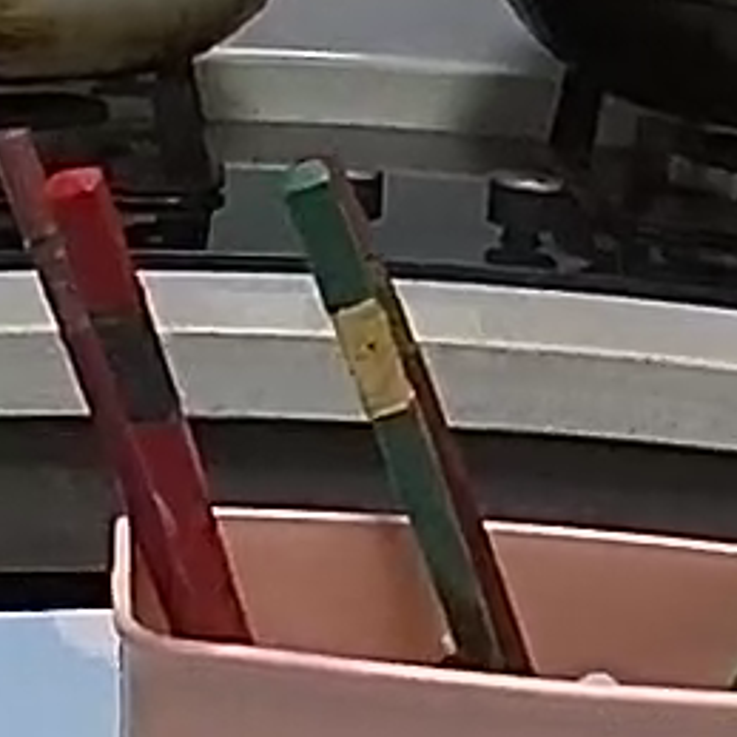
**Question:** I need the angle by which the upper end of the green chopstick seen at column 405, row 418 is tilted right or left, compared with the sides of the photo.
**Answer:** 21° left.

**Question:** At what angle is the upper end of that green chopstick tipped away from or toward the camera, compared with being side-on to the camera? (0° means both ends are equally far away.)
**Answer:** 38° toward.

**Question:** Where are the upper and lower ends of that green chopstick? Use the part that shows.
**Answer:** column 302, row 162 and column 499, row 679

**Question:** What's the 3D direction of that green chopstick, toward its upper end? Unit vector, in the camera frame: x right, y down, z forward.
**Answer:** (-0.29, -0.76, -0.58)

